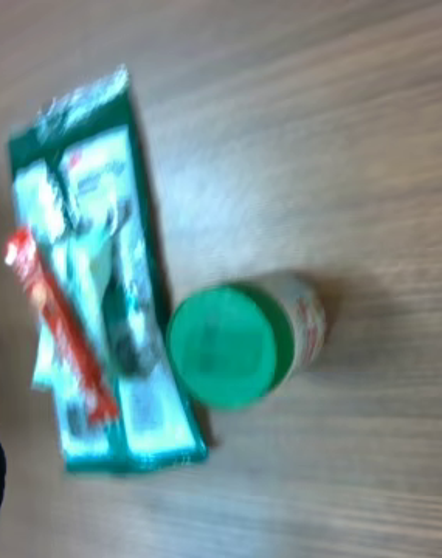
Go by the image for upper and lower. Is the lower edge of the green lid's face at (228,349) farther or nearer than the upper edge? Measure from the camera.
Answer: farther
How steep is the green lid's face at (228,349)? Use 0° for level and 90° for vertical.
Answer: 2°
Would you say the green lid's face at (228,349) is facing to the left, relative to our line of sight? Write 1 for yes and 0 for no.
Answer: 1
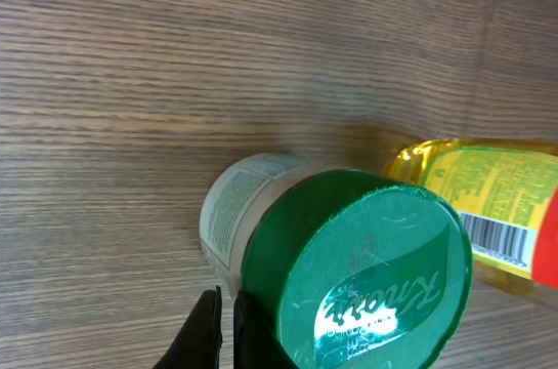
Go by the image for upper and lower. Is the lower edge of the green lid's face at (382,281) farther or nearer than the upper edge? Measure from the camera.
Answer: farther
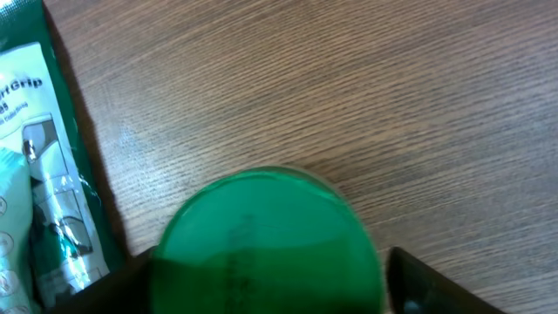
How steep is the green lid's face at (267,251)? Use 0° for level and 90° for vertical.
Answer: 1°
